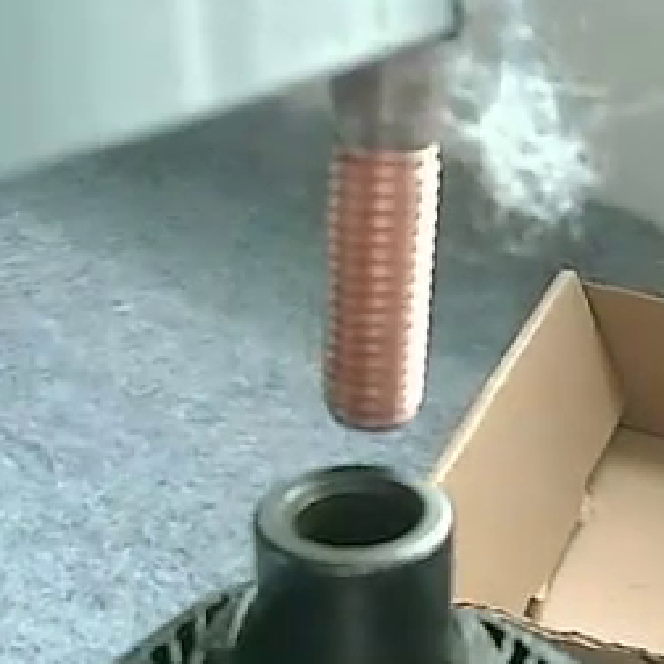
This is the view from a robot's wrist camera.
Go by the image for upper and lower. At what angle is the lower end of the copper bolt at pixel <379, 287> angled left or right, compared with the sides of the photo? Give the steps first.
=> Ends: lower <370, 429>; upper <387, 142>
Result: left by 3 degrees
